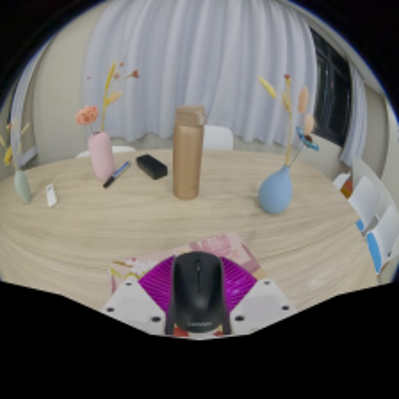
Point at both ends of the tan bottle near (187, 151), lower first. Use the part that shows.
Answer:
(186, 198) and (189, 105)
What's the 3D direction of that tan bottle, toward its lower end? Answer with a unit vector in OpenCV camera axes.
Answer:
[-0.07, 0.75, 0.65]
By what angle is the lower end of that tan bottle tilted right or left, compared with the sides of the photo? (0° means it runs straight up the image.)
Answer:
Left by 2°.
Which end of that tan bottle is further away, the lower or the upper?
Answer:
The lower end.
